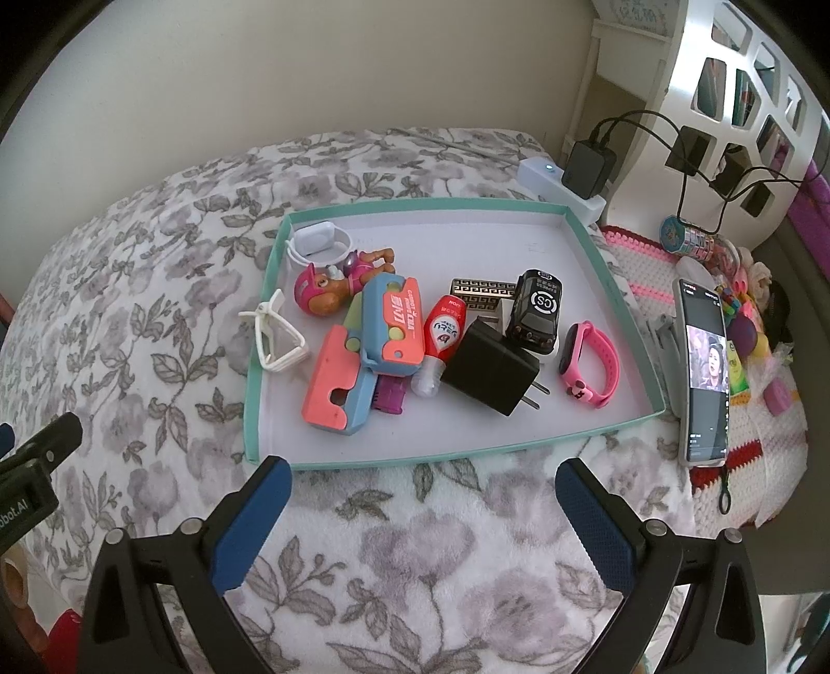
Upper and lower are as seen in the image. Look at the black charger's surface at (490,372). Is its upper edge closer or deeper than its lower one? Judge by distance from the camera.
closer
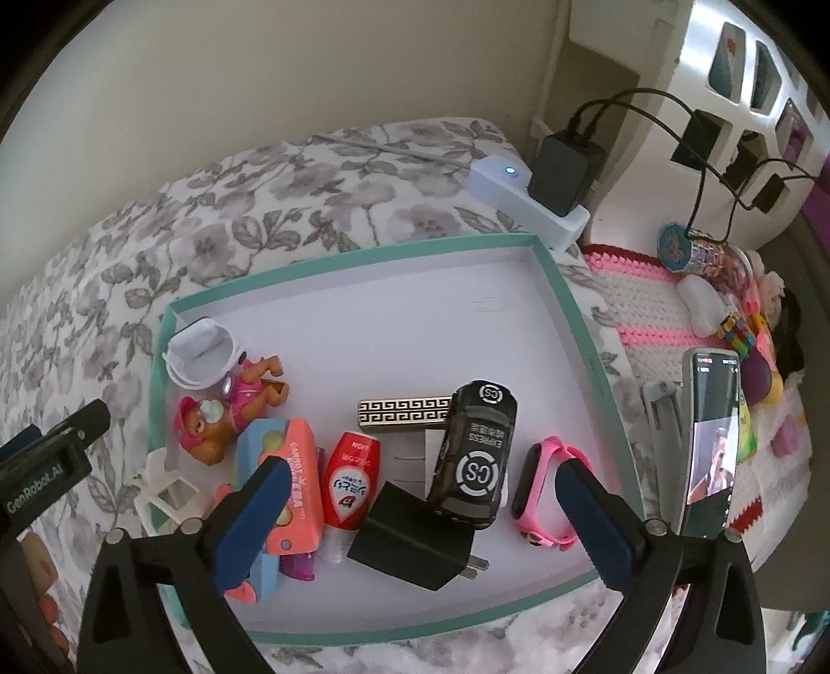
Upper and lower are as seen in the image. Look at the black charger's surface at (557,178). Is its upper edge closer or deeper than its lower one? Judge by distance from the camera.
closer
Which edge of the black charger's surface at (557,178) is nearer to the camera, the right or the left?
right
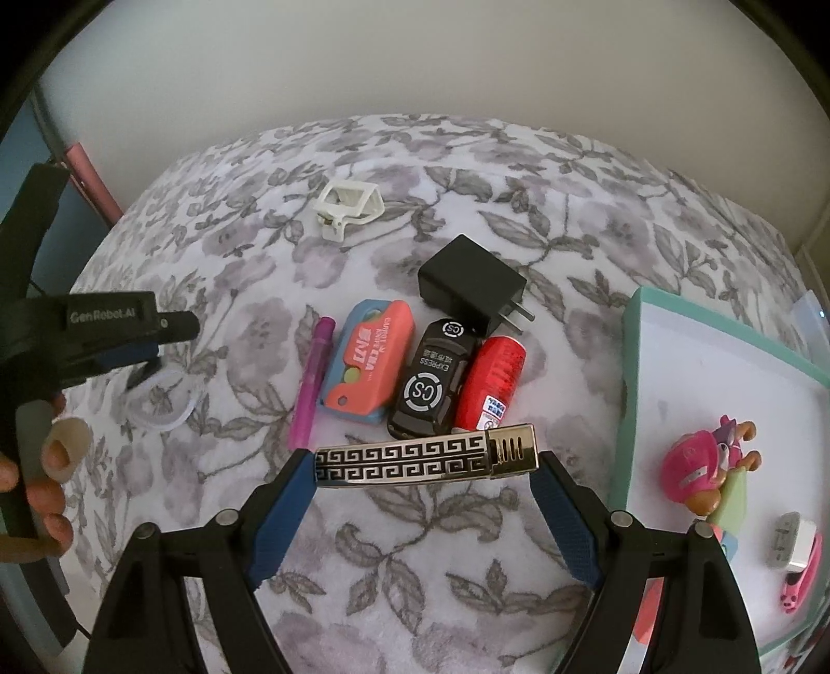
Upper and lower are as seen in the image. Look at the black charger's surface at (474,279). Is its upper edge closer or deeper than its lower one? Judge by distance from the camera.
deeper
